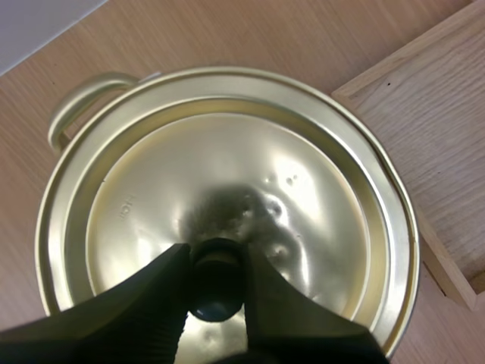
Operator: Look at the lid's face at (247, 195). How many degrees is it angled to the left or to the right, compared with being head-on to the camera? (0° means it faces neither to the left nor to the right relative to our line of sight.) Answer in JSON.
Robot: {"direction": "left", "degrees": 4}
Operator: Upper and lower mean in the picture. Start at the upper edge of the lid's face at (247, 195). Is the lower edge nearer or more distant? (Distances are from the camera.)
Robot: More distant.
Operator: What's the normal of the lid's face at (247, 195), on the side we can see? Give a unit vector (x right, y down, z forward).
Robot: [-0.08, 0.12, -0.99]
